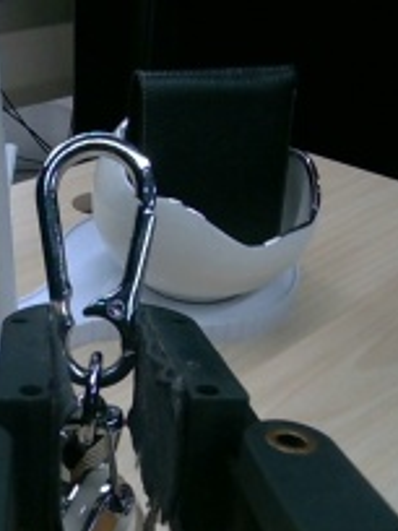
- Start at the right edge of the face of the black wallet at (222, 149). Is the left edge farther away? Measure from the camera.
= No
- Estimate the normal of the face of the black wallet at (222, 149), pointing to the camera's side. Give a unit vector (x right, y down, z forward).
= x=0.40, y=0.27, z=-0.87
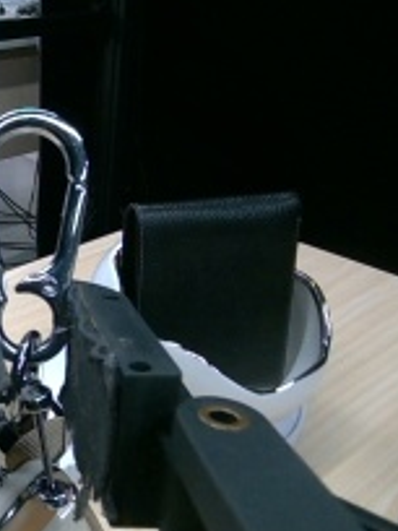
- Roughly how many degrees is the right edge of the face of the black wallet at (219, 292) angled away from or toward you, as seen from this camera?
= 30 degrees away
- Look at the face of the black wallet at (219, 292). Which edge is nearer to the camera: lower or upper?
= Upper
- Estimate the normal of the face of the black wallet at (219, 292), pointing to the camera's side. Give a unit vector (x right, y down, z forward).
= x=0.46, y=0.22, z=-0.86
